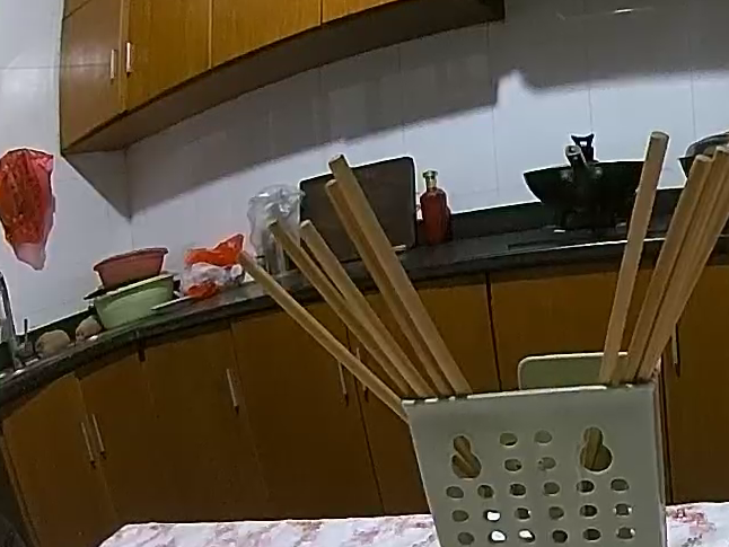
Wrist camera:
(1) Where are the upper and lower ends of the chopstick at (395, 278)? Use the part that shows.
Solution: (330, 160) and (465, 395)
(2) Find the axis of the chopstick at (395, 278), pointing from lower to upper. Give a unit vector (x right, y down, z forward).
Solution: (-0.51, -0.80, -0.32)
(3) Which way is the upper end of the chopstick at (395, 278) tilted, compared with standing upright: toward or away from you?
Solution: toward
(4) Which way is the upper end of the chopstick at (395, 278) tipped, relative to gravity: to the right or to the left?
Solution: left
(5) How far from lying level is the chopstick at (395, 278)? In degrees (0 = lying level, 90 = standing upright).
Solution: 63°
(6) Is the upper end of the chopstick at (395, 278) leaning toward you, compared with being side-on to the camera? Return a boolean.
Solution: true
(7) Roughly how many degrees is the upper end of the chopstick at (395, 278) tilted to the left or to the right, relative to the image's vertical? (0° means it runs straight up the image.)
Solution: 30° left
